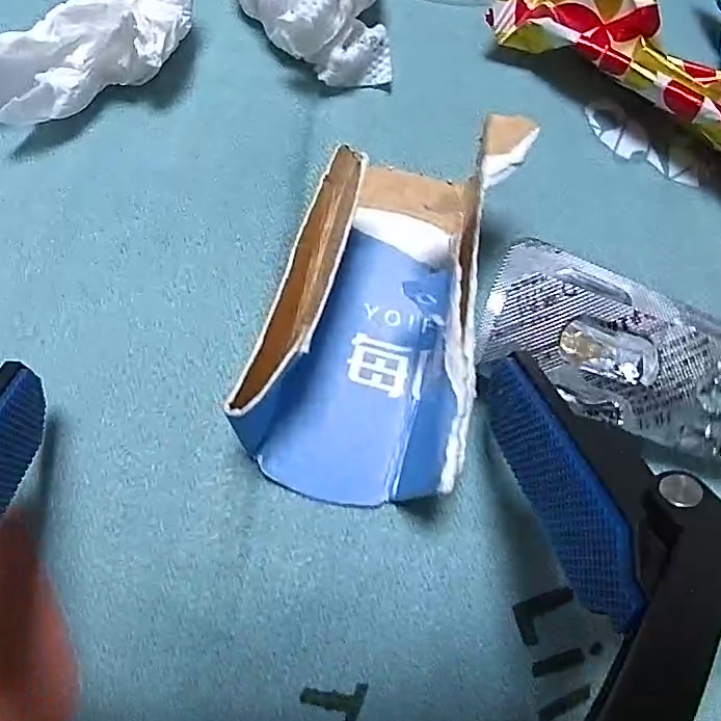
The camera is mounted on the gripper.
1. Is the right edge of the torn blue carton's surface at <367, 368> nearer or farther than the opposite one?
farther
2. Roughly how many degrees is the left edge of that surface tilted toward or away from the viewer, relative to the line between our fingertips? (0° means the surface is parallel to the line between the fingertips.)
0°
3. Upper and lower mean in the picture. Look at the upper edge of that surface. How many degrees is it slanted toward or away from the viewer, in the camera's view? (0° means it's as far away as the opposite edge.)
21° away
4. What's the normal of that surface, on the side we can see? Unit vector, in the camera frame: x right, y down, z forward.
(0.15, -0.37, -0.92)
